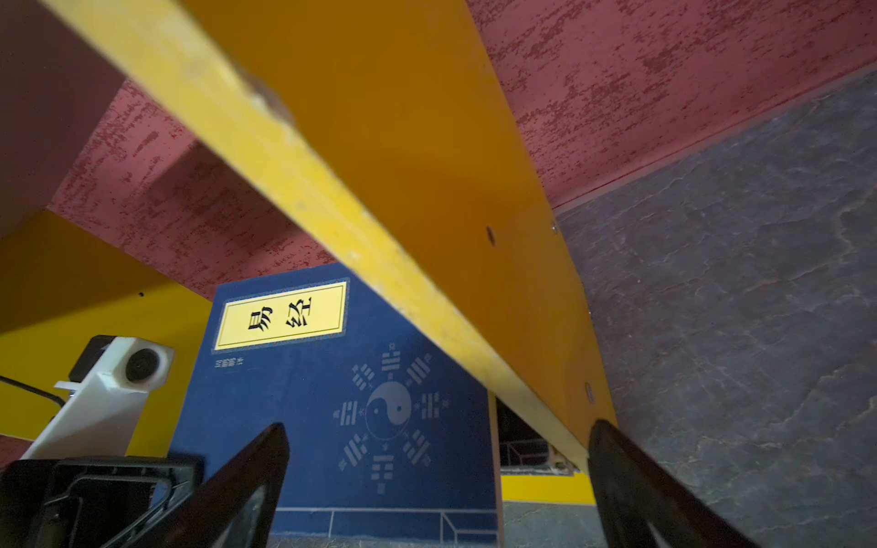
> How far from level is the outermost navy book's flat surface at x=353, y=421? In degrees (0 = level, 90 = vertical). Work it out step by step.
Normal (right, down, forward): [-0.32, -0.48, -0.82]
Up: [-0.53, -0.57, -0.63]
Result: 17°
